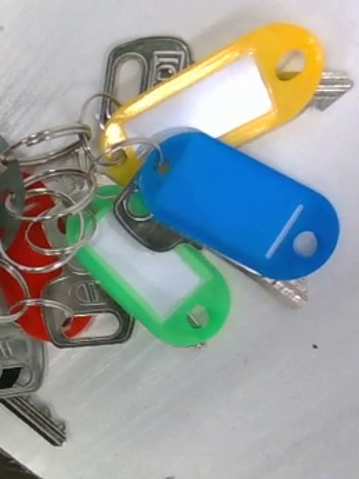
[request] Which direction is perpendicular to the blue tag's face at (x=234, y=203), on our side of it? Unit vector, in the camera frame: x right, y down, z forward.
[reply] [0.20, 0.01, -0.98]
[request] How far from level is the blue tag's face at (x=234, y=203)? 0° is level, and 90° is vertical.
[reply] 5°
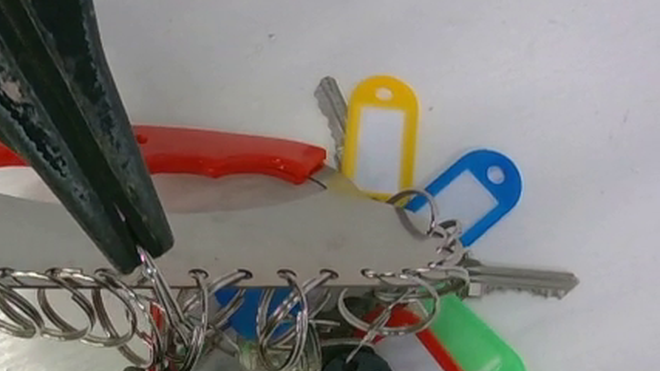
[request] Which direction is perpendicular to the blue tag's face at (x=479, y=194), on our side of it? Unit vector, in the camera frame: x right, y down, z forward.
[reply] [0.14, -0.37, -0.92]
